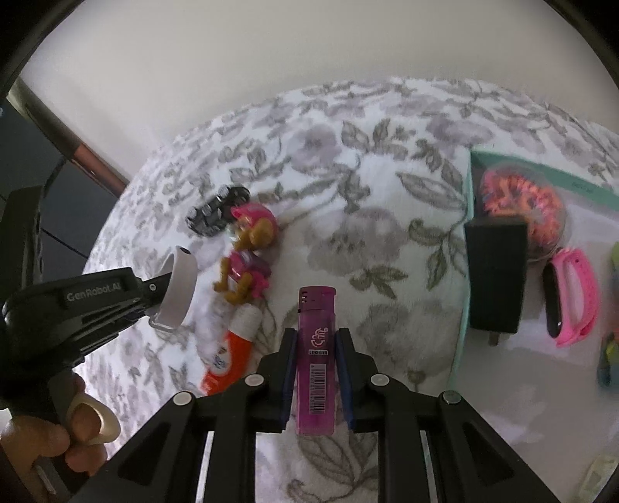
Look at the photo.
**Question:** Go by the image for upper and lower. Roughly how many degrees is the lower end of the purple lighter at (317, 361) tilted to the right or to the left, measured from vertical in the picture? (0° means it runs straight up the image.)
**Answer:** 0 degrees

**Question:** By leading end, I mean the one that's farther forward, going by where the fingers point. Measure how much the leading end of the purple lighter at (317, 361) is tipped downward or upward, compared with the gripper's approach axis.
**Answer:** up by 51 degrees

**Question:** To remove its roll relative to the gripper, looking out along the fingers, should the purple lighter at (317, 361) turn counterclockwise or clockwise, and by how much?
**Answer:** 0 degrees

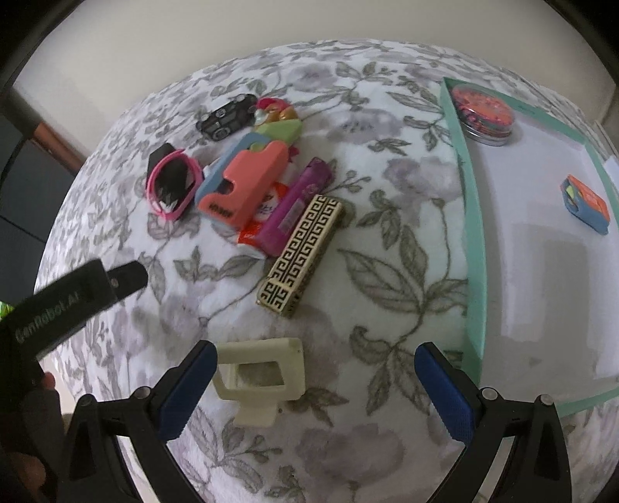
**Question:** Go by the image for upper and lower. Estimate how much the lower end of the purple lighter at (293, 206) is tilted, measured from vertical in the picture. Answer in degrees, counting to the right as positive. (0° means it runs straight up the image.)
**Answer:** -35

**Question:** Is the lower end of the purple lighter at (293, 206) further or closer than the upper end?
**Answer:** closer

